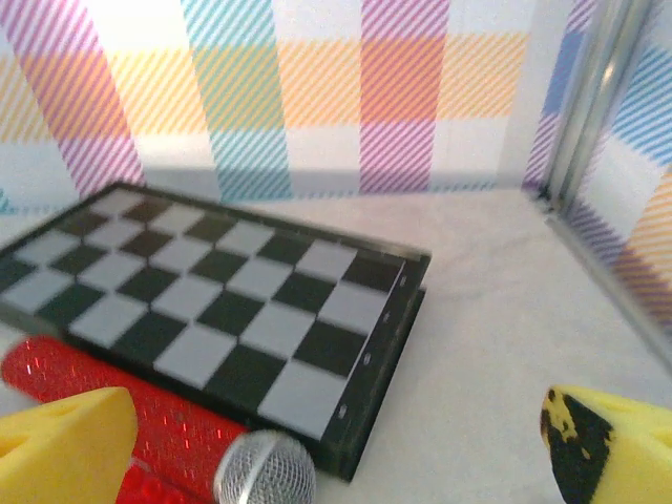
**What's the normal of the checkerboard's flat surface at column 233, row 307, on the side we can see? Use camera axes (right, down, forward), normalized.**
[-0.02, -0.78, -0.62]

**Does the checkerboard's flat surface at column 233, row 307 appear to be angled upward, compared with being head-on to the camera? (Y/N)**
Y

